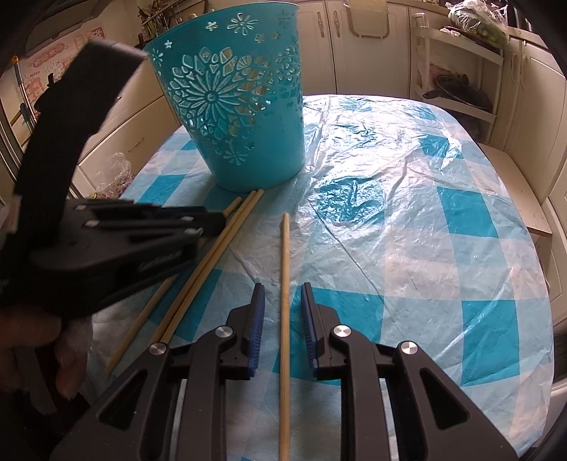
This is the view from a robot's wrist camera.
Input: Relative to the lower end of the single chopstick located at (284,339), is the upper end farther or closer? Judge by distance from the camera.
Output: Farther
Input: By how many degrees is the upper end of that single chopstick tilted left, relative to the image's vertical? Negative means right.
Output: 0
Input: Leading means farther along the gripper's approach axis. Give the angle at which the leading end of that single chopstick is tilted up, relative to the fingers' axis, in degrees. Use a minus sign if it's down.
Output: 37
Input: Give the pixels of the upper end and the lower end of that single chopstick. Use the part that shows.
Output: (284,213) and (284,460)
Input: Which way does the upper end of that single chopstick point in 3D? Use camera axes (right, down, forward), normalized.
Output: x=0.00, y=-0.77, z=0.64
